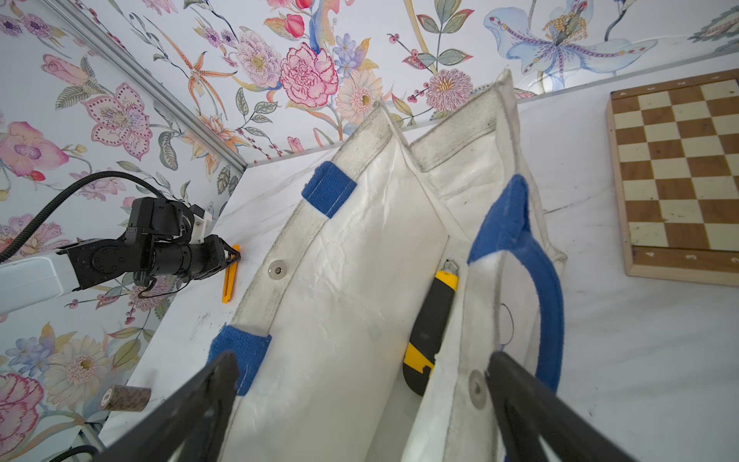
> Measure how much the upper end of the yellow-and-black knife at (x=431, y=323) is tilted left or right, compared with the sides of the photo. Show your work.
Ends: upper (x=452, y=263); lower (x=409, y=389)
Result: 19 deg right.
